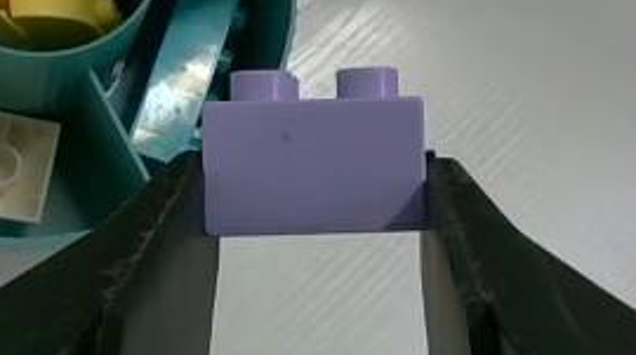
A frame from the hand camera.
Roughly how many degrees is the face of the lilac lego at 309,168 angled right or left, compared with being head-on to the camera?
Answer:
Left by 3°.
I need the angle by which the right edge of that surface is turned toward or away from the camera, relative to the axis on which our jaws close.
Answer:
0°.
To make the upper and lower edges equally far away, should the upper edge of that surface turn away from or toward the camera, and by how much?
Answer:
Turn it away from the camera by 5°.
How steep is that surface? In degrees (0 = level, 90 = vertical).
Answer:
24°.
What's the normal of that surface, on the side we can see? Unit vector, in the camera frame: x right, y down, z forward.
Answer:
(-0.04, 0.10, -0.99)
